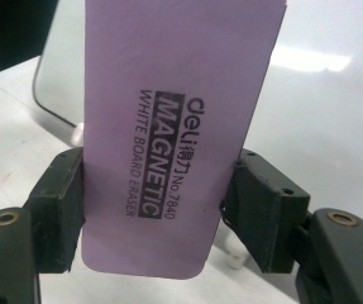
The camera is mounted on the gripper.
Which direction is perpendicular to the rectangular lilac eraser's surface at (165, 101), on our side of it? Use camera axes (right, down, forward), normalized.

x=0.10, y=0.43, z=-0.90

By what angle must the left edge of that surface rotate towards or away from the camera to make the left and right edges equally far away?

turn it 3 degrees away from the camera

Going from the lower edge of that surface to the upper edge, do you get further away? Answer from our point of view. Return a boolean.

false

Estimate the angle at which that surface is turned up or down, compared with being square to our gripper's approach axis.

8 degrees down

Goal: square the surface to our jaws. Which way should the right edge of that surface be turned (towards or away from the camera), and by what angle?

turn it 4 degrees away from the camera

